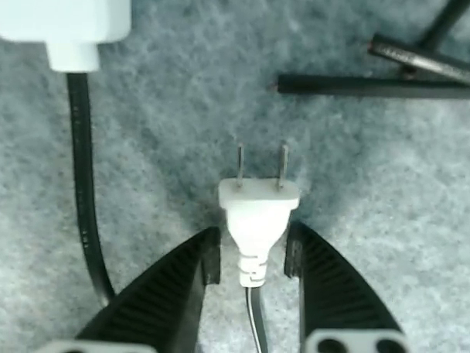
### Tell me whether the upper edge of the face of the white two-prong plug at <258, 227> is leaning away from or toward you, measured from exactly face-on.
Toward.

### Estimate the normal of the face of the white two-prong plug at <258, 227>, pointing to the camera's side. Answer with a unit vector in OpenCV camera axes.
x=-0.01, y=0.52, z=-0.86

